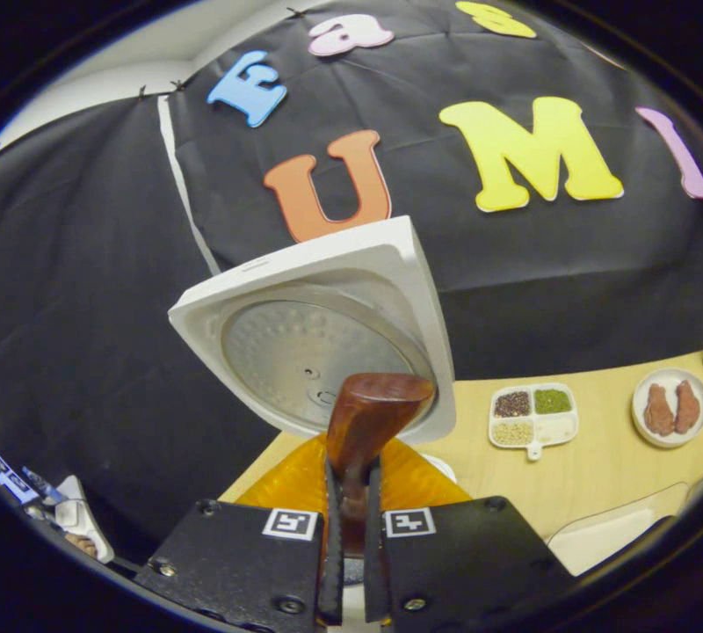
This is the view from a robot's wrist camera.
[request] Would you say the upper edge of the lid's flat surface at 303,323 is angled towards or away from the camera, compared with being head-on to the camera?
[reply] Towards.
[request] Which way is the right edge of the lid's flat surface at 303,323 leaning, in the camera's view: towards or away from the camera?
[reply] Towards.
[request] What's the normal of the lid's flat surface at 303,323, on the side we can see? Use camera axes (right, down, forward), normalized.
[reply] (-0.26, 0.56, -0.78)
